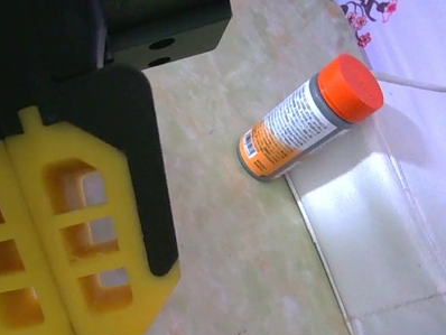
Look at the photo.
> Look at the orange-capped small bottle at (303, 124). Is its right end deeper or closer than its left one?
Closer
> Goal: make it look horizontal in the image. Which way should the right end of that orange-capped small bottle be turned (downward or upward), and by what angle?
Turn it 38 degrees downward
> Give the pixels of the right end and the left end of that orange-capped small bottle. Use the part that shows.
(371, 72) and (245, 168)
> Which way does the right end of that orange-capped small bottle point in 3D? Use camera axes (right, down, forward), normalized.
(0.64, -0.53, -0.56)
